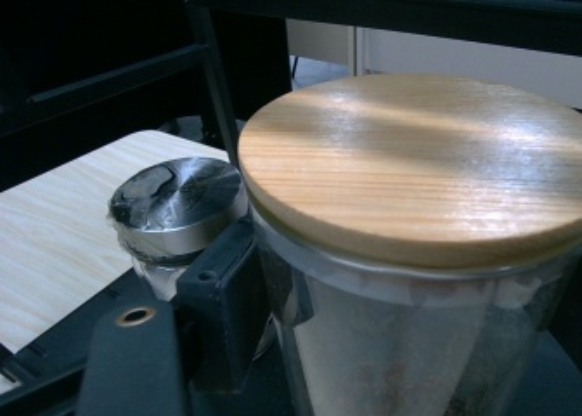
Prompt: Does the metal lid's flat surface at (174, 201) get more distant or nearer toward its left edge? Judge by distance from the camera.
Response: more distant

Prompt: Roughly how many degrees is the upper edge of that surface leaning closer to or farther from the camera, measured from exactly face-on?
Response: 51° farther from the camera

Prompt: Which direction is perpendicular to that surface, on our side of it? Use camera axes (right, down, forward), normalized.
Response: [-0.08, -0.74, -0.66]

